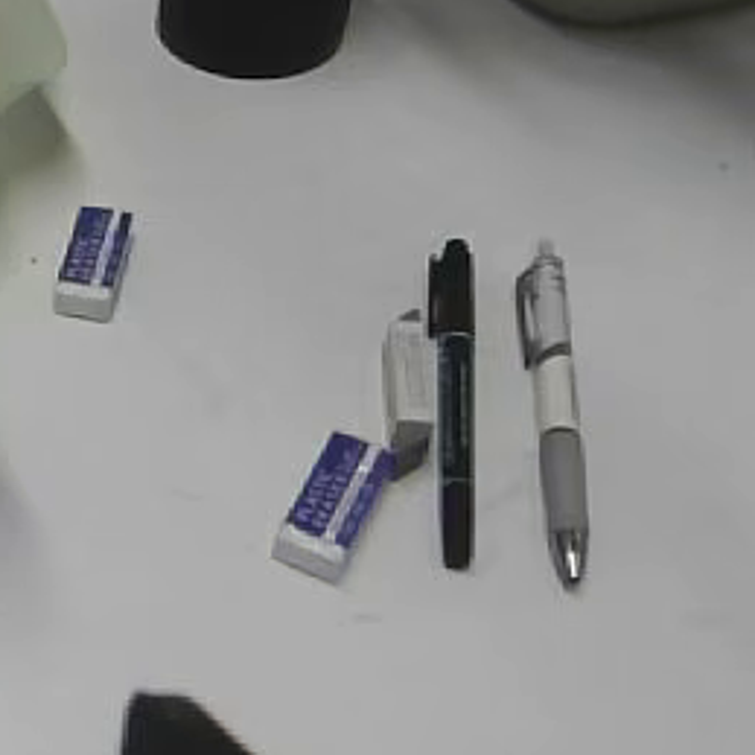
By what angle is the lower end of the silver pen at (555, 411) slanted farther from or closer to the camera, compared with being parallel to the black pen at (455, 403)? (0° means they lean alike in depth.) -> Closer by 2°.
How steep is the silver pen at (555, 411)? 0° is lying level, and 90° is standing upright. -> 1°.
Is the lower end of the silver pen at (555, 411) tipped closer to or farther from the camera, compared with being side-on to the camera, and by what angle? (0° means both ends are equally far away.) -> Closer by 44°.
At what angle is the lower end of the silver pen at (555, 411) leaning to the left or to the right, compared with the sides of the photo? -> Right by 6°.
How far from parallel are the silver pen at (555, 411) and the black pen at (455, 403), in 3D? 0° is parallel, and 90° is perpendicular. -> 3°.
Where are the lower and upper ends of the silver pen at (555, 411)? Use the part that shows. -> (575, 584) and (536, 241)
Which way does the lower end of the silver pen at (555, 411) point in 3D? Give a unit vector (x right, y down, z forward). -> [0.00, 0.70, -0.71]
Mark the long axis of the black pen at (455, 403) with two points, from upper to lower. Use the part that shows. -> (450, 240) and (460, 567)
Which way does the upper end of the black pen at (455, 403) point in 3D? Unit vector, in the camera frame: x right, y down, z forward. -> [0.01, -0.73, 0.68]
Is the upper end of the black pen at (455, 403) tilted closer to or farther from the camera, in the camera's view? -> Farther.
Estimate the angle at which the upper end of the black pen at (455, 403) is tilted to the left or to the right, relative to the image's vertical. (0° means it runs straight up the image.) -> Left by 2°.
